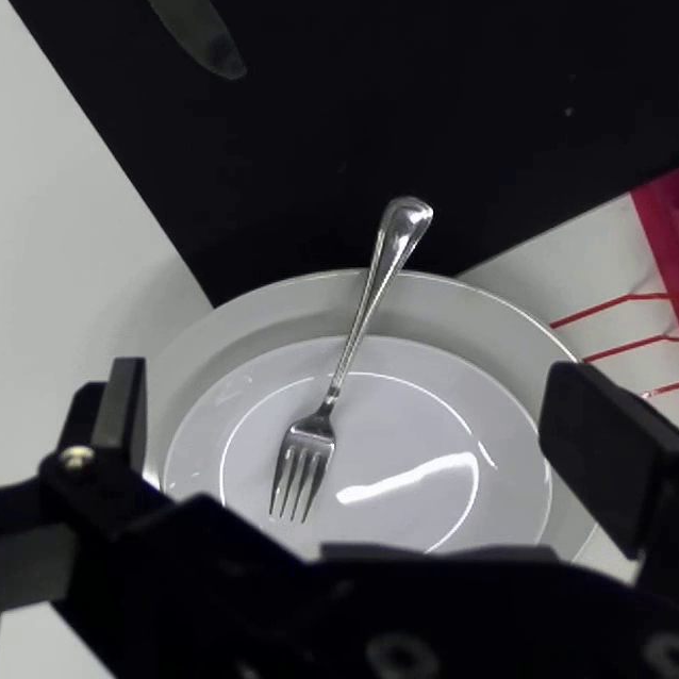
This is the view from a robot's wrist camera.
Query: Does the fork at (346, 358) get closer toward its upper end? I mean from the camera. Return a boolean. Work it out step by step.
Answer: Ends: upper (414, 197); lower (278, 519)
Axis, lower to upper (right, down, forward): [0.31, -0.76, -0.57]
Result: true
